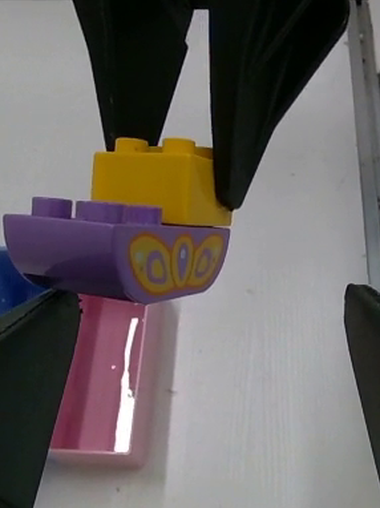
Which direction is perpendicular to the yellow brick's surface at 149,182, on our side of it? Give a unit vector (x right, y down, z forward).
(-0.42, -0.01, -0.91)
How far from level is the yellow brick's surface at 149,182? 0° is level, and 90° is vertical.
34°
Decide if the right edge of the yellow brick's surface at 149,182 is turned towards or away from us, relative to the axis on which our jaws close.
Towards
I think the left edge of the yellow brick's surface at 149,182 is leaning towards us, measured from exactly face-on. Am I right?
No
